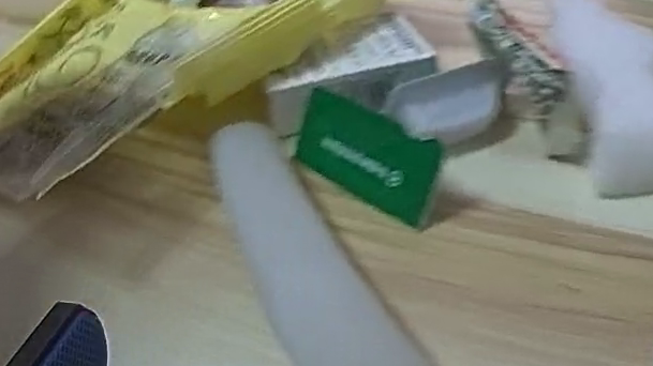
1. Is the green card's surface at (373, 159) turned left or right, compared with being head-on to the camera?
Left.
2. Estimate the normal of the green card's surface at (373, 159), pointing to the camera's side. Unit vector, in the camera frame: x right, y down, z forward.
[-0.65, 0.03, -0.76]
